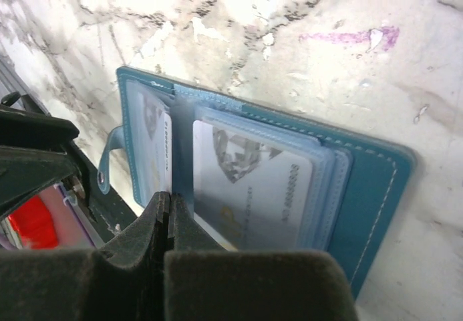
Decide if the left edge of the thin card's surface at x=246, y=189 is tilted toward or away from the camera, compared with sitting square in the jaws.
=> away from the camera
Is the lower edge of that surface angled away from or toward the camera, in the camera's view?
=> away from the camera
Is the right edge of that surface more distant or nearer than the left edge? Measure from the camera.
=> nearer
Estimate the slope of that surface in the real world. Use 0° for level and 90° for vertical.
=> 4°
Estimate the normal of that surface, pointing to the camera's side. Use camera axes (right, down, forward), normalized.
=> (-0.61, 0.34, -0.71)
